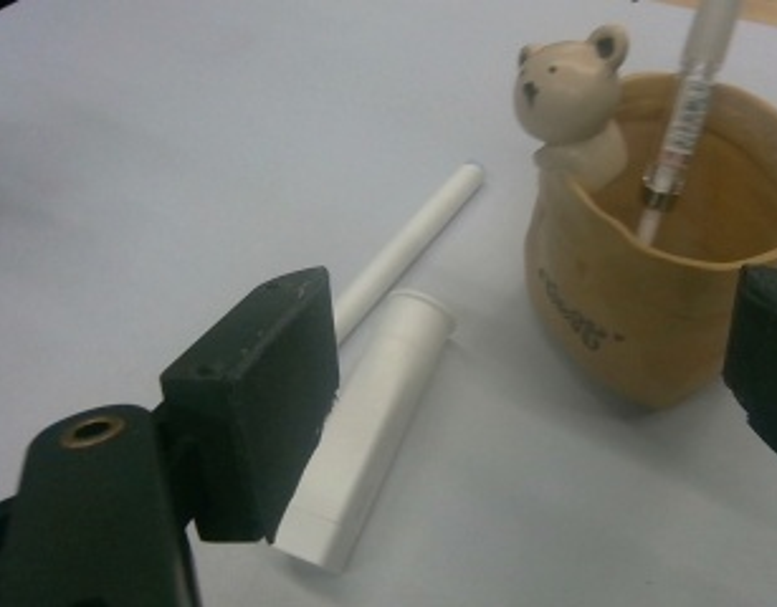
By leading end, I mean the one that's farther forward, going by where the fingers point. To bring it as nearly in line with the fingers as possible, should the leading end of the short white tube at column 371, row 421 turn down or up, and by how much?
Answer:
Turn it down by 43°.
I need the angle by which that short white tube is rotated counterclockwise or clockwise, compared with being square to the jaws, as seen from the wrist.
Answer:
Clockwise by 28°.
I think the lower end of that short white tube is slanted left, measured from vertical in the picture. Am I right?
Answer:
Yes.
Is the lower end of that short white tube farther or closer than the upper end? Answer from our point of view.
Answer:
Closer.
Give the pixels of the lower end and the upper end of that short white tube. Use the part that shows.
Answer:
column 304, row 560 and column 430, row 299
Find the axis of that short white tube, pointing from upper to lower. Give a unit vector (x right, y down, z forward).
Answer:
[-0.42, 0.82, -0.39]
